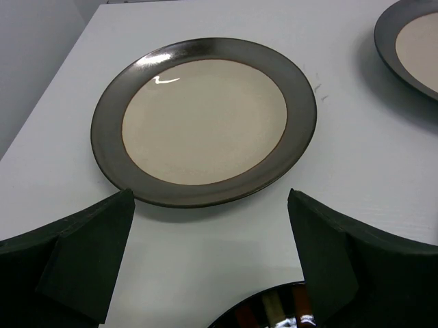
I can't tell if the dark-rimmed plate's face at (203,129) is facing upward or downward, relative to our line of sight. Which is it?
Up.
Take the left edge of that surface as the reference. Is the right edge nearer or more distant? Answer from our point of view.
Nearer.
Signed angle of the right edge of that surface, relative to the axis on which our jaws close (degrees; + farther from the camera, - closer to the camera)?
-5
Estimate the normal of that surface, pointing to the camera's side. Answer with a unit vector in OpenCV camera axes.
[-0.10, -0.54, -0.84]
